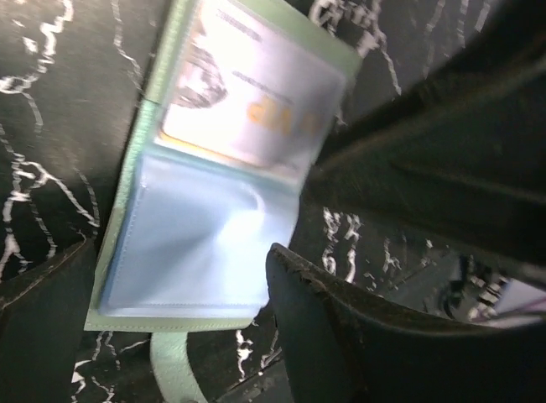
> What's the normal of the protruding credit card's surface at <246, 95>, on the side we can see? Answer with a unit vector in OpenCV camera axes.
x=0.65, y=0.32, z=-0.69
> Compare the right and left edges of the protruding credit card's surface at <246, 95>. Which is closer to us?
the left edge
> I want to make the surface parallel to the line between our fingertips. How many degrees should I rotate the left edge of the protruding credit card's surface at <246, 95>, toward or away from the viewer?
turn it away from the viewer by 27 deg
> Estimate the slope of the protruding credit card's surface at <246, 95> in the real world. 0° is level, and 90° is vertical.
1 deg
